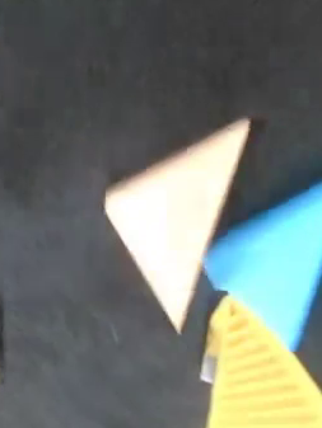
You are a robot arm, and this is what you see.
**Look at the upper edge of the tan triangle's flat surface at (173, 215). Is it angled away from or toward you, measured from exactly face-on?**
toward me

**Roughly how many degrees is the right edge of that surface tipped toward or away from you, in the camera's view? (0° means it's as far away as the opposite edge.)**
away from me by 3°

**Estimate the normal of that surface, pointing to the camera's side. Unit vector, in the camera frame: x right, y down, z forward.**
(0.03, 0.27, -0.96)

